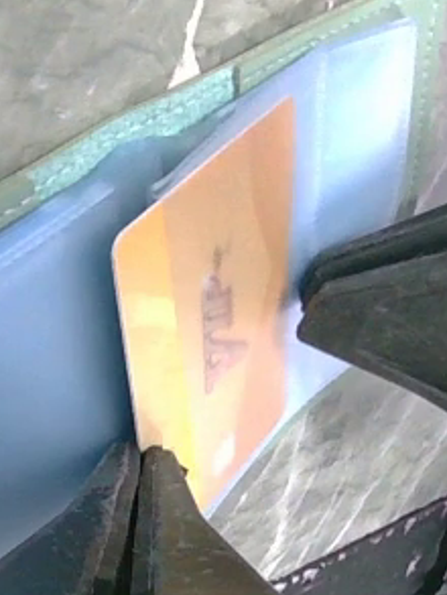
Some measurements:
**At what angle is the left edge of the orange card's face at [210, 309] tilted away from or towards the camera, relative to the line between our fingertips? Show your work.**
Normal (right, down, forward): x=0.81, y=0.31, z=-0.49
Line between the fingertips: x=1.00, y=0.00, z=0.04
Result: towards by 53 degrees

